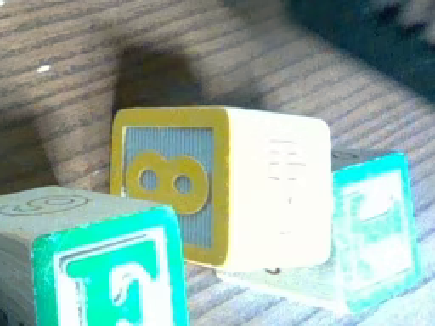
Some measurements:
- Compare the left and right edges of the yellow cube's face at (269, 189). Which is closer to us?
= left
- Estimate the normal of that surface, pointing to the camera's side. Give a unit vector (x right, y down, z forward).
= (0.77, 0.04, -0.63)
